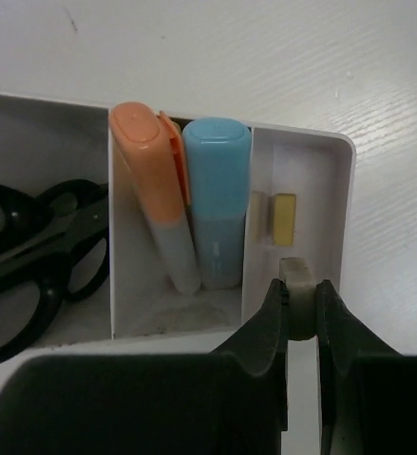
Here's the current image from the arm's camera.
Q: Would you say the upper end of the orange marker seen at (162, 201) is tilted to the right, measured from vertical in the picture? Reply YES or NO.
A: NO
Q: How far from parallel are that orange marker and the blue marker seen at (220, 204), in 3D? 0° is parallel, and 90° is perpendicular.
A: 3 deg.
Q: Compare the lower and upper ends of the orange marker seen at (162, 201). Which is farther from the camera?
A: Lower.
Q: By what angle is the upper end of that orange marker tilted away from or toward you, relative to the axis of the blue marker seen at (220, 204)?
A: 2 deg toward.
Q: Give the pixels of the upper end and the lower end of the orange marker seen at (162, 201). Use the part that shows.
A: (134, 101) and (189, 294)
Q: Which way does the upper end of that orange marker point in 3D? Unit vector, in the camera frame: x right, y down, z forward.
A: x=-0.07, y=-0.54, z=-0.84
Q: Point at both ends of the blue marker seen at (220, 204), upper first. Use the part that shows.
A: (218, 118) and (222, 288)
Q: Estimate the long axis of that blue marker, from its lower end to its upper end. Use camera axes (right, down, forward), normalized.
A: x=-0.04, y=-0.57, z=-0.82
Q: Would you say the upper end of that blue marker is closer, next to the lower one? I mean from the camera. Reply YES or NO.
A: YES
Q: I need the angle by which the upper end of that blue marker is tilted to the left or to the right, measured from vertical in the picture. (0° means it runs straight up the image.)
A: 1 deg left.
